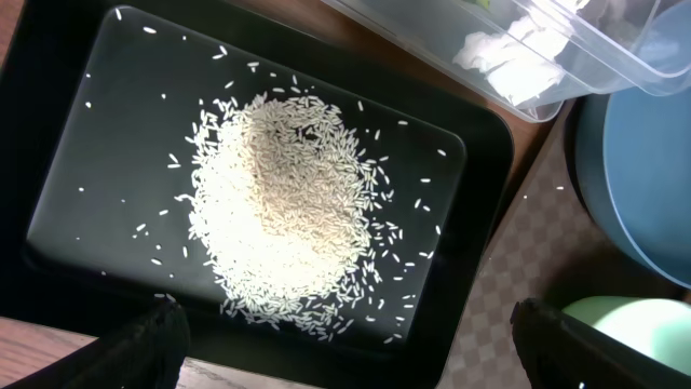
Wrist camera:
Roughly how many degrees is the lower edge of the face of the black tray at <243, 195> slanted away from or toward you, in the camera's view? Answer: away from me by 2 degrees
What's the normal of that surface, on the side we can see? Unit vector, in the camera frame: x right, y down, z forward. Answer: x=0.17, y=0.04, z=-0.98
